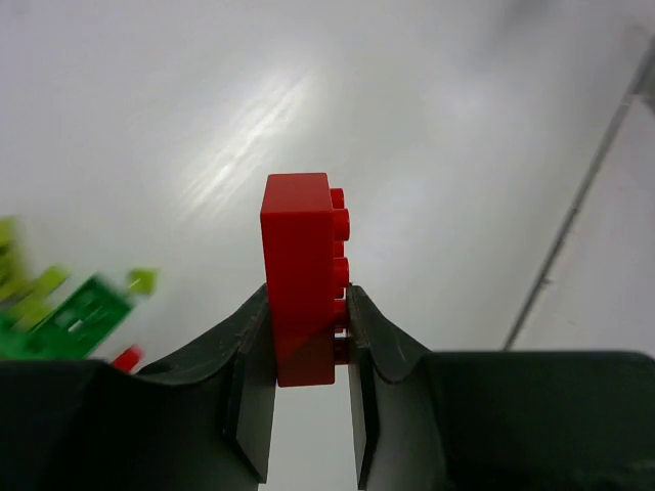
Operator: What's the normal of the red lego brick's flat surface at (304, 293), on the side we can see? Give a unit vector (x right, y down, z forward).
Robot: (0.07, 0.47, -0.88)
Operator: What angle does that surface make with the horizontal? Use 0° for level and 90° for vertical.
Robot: 36°.
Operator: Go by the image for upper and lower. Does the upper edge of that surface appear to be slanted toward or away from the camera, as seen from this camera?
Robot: Toward.
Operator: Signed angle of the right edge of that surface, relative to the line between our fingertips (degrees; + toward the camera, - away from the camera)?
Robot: -4
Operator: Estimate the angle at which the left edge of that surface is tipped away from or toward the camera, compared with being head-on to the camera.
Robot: Toward by 2°.
